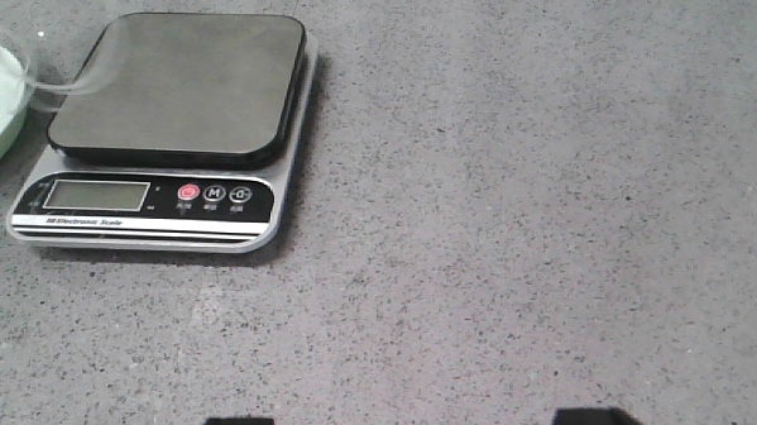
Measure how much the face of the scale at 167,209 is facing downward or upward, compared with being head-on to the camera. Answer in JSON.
{"direction": "up", "degrees": 39}
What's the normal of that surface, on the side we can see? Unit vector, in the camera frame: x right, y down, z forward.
(-0.05, -0.61, -0.79)
